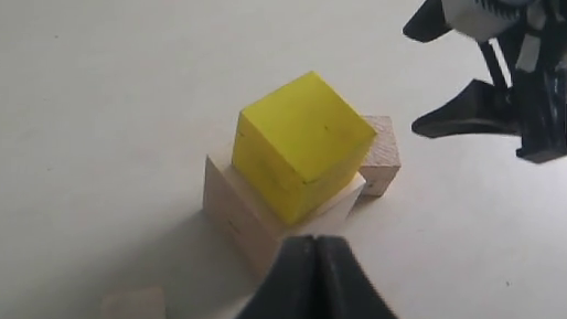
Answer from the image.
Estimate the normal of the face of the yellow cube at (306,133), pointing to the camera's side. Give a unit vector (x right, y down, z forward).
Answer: (0.14, -0.52, -0.84)
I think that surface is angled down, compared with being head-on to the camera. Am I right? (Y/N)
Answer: N
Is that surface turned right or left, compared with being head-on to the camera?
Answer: Right
